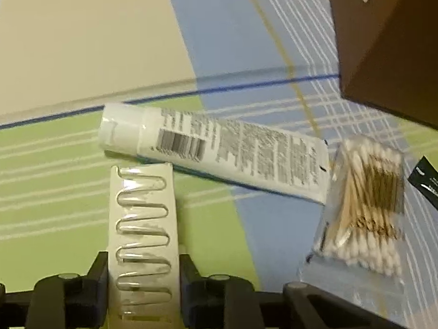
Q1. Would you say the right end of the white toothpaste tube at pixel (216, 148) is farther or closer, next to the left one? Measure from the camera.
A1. Farther.

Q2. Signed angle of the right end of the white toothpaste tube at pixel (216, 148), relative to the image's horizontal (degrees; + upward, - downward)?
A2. -13

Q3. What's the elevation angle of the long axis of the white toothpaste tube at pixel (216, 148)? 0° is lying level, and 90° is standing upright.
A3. 10 degrees.

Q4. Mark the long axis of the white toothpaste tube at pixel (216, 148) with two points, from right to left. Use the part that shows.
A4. (330, 175) and (100, 123)

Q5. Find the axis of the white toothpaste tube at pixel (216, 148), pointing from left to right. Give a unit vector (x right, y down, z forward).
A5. [0.94, 0.20, 0.28]

